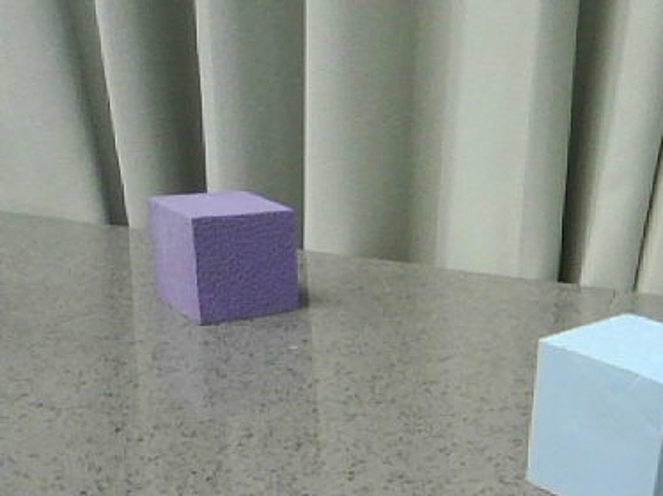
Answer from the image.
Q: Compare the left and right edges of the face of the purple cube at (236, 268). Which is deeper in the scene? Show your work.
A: Normal (right, down, forward): [0.53, 0.18, -0.83]
Result: the right edge
